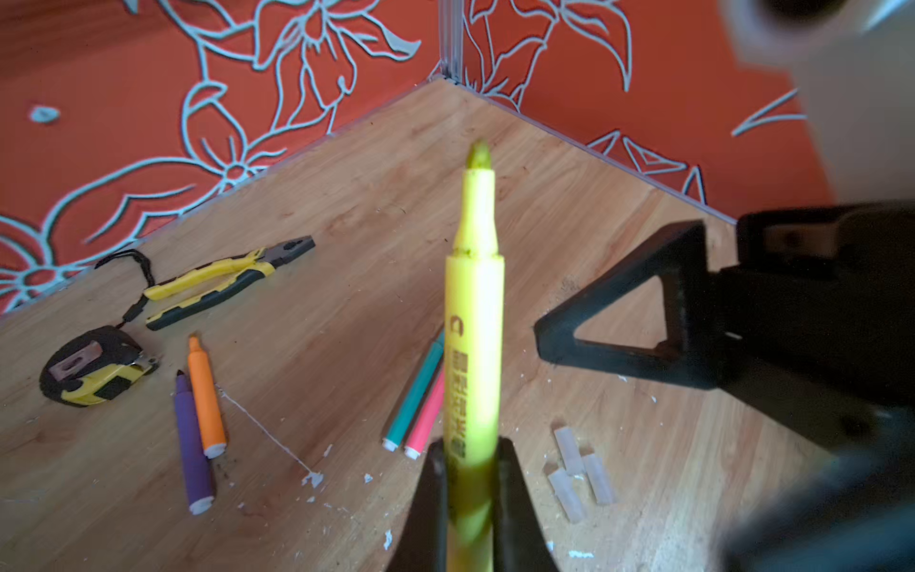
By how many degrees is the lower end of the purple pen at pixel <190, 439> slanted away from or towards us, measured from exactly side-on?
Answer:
Towards by 26°
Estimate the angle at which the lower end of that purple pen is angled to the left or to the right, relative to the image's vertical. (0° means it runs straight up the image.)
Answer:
Right by 10°
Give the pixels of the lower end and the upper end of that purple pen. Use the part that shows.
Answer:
<203, 512> and <178, 370>
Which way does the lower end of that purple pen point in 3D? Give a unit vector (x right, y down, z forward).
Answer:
[0.55, 0.71, -0.44]
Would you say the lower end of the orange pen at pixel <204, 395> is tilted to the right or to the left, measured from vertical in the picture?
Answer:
Right
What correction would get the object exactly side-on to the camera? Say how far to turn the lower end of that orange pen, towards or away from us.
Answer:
Turn it away from us by 31°
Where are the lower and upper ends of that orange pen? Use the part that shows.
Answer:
<217, 456> and <193, 335>
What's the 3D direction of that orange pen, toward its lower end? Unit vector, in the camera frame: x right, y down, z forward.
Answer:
[0.55, 0.70, -0.45]
